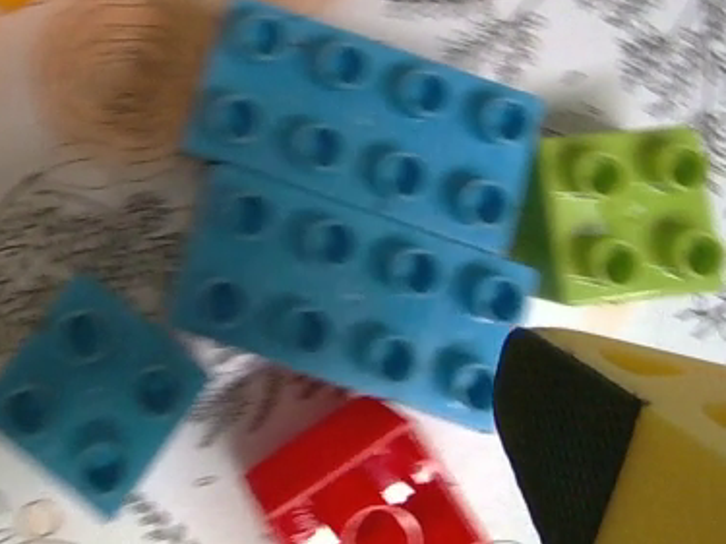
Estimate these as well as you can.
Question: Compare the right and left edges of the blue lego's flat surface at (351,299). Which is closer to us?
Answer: Left.

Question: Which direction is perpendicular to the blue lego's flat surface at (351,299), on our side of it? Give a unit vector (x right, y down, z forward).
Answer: [0.35, 0.08, -0.93]

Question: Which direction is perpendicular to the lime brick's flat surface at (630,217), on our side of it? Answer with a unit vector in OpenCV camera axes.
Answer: [0.29, 0.09, -0.95]

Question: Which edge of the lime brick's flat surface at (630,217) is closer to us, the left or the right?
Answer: Left.

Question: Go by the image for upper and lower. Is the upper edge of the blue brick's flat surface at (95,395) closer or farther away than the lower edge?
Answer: Closer.

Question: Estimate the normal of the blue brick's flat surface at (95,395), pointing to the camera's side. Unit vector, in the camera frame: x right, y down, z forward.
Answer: [0.32, 0.08, -0.94]

